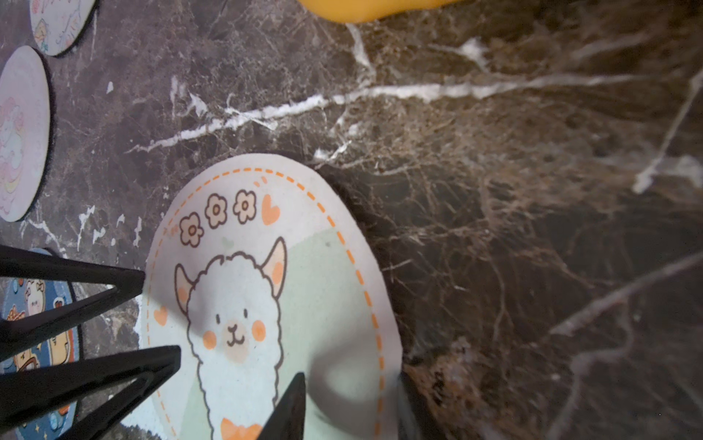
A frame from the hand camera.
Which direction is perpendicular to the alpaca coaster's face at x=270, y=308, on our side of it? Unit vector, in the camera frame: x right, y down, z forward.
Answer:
[-0.40, -0.04, -0.91]
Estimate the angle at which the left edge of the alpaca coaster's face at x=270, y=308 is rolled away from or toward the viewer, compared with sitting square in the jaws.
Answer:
away by 24 degrees
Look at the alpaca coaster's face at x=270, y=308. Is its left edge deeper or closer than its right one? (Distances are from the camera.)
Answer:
deeper
